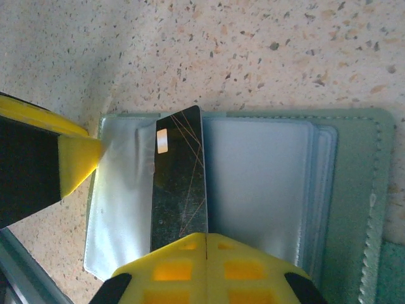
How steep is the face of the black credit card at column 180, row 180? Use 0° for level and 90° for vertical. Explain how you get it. Normal (right, down, forward): x=-0.65, y=-0.07, z=-0.76
Up: x=-0.59, y=-0.03, z=-0.81
Result: 5°
